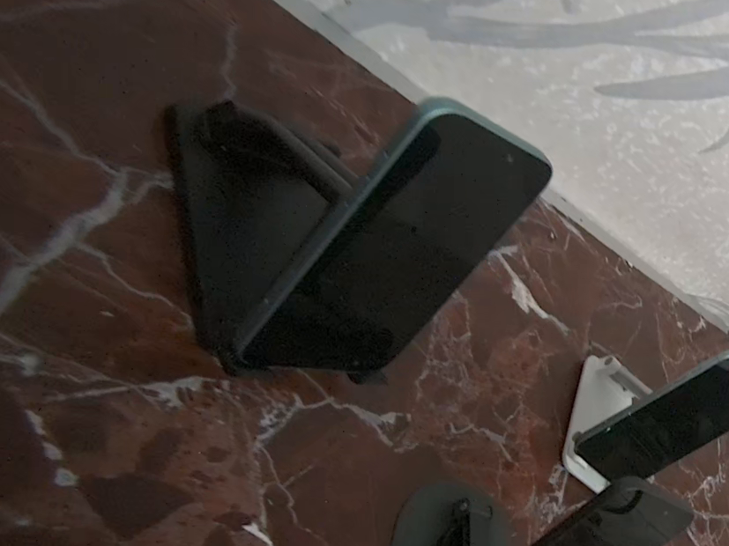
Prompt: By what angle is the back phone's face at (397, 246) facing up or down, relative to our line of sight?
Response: Down by 47°.

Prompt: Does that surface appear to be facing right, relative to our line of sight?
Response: Yes.

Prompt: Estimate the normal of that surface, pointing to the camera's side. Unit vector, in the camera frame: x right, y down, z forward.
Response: (0.33, 0.70, -0.63)

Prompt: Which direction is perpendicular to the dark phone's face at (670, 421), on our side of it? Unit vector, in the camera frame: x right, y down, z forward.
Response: (-0.17, 0.55, -0.82)

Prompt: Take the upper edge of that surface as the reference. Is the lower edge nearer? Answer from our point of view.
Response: No.

